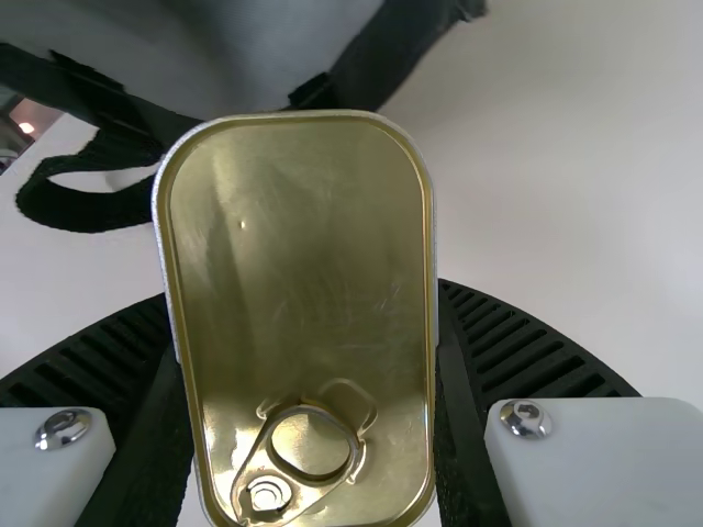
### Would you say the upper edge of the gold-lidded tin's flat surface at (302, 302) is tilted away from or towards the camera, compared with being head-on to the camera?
Towards the camera

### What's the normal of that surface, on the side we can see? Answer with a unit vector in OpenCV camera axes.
[0.08, 0.11, -0.99]

